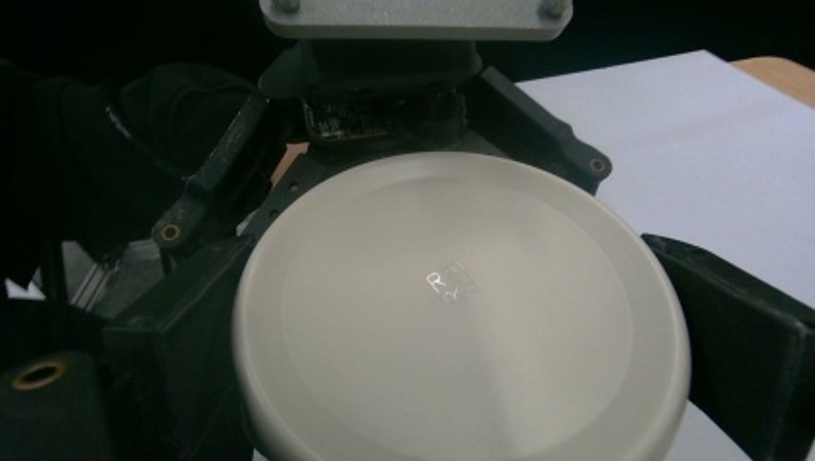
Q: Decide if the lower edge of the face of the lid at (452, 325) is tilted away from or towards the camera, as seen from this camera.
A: Towards.
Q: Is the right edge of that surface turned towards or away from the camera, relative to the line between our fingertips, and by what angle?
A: 1 deg away.
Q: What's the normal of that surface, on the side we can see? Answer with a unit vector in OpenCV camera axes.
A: [0.03, -0.64, -0.77]
